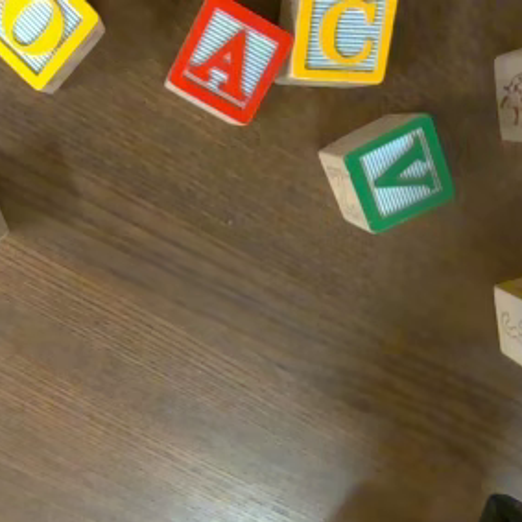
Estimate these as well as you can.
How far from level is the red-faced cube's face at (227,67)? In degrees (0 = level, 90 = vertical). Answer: 0°
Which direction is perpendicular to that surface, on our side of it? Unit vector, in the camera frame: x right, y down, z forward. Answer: x=0.17, y=0.23, z=-0.96
